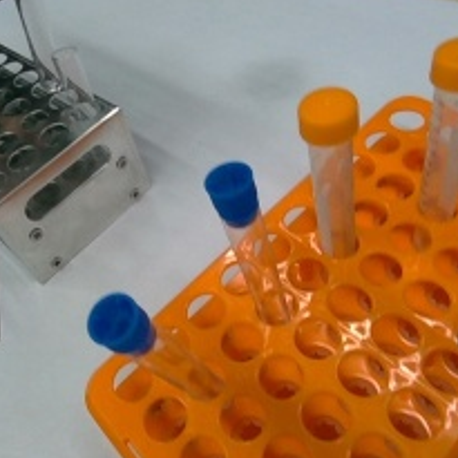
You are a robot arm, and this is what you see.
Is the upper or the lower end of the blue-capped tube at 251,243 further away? Lower
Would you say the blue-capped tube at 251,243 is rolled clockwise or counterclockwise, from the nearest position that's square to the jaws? CCW
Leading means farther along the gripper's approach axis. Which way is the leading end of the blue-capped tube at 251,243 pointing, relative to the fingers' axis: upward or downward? Down
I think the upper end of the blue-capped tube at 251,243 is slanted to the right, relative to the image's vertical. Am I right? Nope
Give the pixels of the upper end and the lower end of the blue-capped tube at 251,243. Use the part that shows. 223,164 and 279,325
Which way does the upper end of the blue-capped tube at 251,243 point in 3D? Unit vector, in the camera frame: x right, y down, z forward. (-0.23, -0.61, -0.76)
